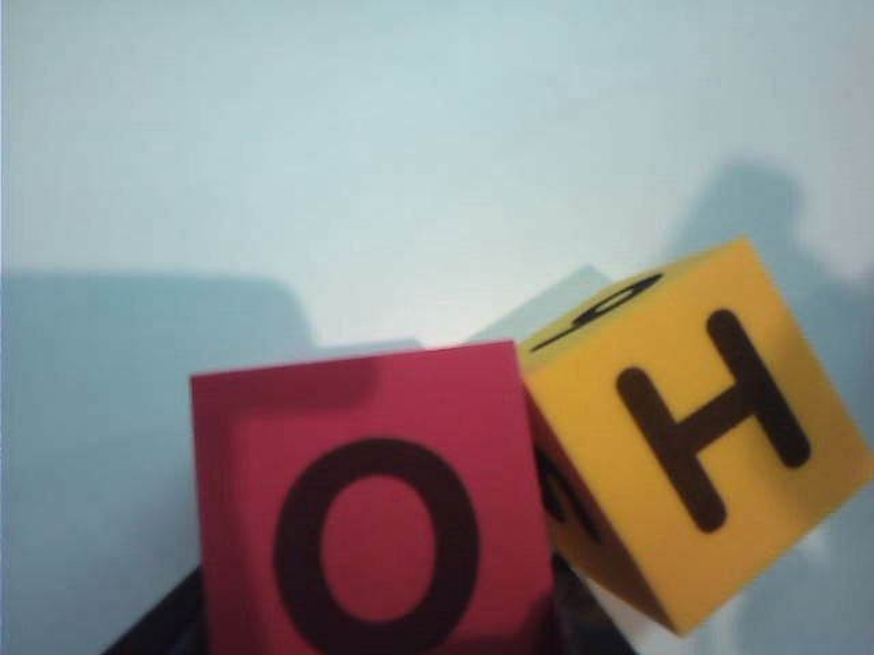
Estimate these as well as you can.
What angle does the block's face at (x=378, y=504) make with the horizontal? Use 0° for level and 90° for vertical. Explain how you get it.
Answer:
Normal (right, down, forward): x=0.09, y=-0.14, z=-0.99
Up: x=0.17, y=-0.10, z=-0.98
Result: 5 degrees
